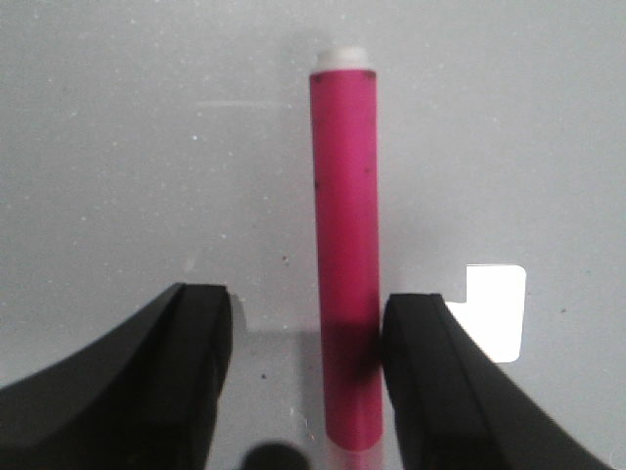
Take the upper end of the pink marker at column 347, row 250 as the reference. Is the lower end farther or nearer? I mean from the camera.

farther

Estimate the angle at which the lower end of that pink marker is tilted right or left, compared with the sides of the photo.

2 degrees right

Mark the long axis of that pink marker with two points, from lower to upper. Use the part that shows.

column 354, row 469 and column 341, row 47

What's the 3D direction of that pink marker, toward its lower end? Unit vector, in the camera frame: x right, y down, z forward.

[0.04, 0.97, 0.23]

